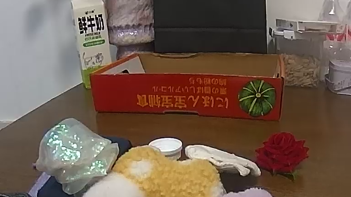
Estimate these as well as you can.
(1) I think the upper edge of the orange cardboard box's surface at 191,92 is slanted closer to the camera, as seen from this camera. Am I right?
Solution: yes
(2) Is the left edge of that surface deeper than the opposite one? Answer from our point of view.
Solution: yes
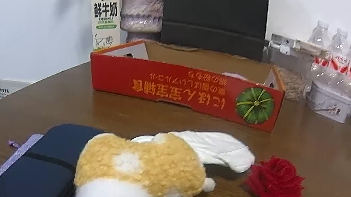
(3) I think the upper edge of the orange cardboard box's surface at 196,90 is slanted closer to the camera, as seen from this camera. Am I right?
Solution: yes
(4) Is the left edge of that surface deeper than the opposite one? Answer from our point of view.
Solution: yes
